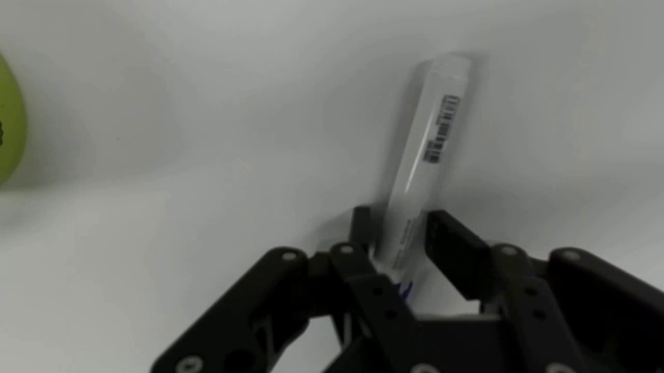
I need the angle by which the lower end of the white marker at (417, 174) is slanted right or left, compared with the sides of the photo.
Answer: Left by 17°.
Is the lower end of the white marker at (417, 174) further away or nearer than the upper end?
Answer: Further away.
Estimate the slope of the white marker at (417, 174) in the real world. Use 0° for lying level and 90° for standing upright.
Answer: 2°.
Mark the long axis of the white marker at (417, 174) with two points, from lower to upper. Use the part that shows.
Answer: (382, 286) and (454, 55)
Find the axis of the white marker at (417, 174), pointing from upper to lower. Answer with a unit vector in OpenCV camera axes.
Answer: [-0.22, 0.92, 0.32]
